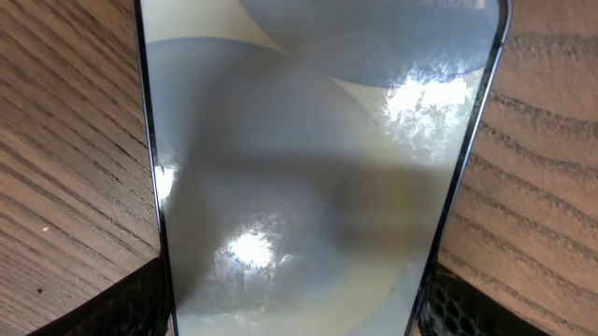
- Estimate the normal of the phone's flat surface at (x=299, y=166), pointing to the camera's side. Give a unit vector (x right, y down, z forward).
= x=-0.01, y=0.35, z=-0.94
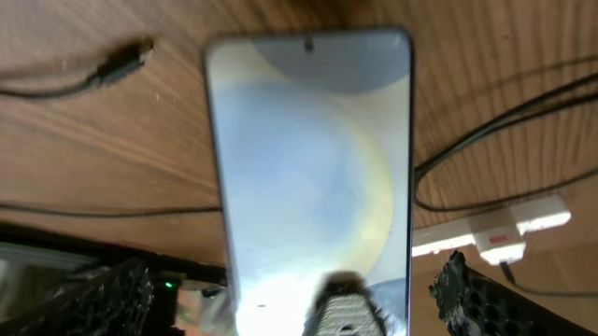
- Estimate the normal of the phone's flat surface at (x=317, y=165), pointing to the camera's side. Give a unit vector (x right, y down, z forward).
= x=0.02, y=0.24, z=-0.97
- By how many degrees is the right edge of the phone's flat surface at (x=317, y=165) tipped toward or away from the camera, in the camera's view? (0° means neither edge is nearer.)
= away by 5 degrees
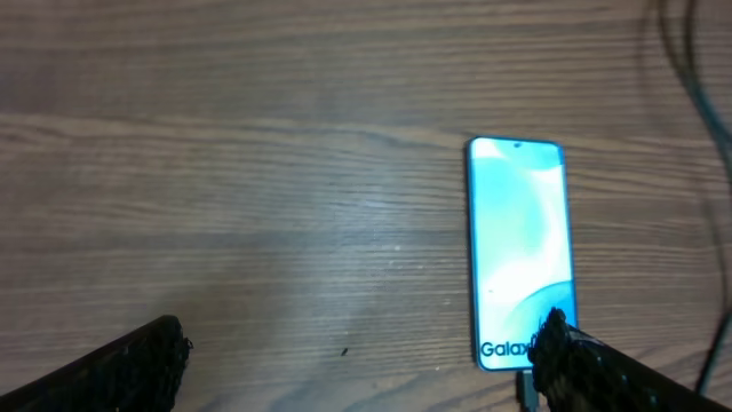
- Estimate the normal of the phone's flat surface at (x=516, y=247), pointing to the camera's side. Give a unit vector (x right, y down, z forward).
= x=0.18, y=-0.16, z=-0.97
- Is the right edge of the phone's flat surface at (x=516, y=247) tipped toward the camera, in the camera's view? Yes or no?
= no
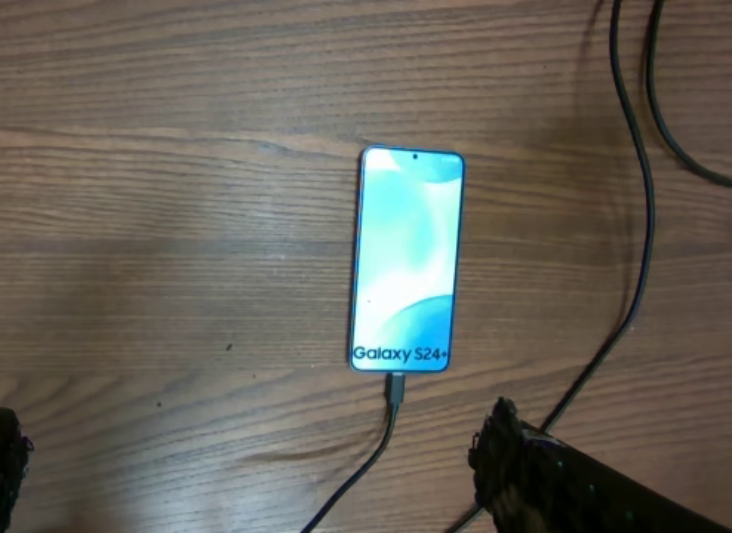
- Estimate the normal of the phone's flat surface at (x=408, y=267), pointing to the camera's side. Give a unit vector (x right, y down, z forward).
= x=0.32, y=0.07, z=-0.94
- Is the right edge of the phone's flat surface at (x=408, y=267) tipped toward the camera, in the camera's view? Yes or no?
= no
